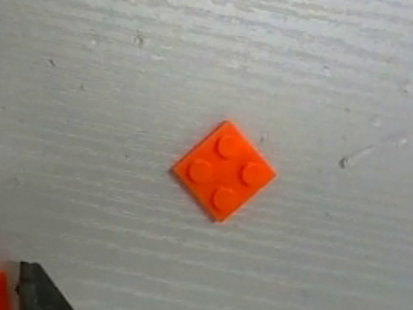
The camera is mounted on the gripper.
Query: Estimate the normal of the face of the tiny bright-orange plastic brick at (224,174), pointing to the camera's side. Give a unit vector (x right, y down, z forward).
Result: (0.23, 0.03, -0.97)
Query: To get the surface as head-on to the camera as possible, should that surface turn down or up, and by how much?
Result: Turn it 3° up.
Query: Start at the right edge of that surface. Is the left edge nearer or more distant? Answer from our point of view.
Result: Nearer.
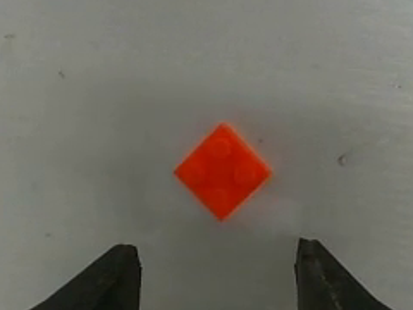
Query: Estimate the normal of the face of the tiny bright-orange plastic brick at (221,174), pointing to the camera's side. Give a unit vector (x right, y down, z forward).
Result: (-0.26, 0.13, -0.96)
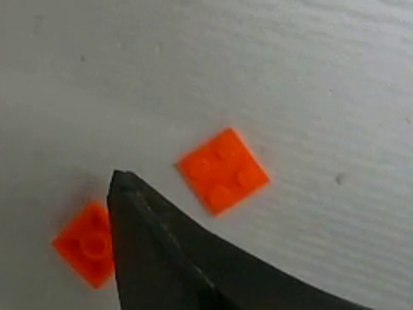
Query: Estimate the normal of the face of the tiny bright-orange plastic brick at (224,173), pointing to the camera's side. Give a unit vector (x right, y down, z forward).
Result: (-0.03, 0.10, -0.99)
